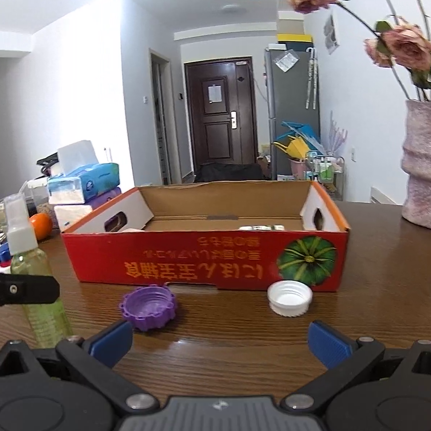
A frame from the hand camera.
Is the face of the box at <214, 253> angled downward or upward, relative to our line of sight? down
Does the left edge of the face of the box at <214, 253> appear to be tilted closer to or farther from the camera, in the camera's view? farther
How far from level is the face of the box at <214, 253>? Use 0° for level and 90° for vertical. 88°
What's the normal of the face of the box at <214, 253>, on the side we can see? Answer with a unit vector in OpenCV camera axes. x=-0.18, y=0.38, z=-0.91
